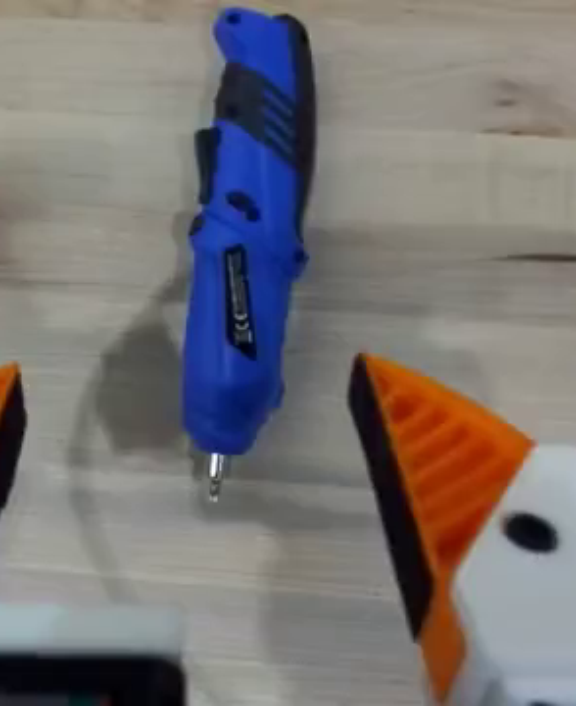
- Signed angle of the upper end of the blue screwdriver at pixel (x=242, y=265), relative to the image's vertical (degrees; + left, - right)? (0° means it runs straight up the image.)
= -7
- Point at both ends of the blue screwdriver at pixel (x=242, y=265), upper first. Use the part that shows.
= (x=274, y=11) and (x=213, y=499)
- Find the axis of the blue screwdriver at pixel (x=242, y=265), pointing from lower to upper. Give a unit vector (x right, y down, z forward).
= (0.12, -0.99, -0.01)
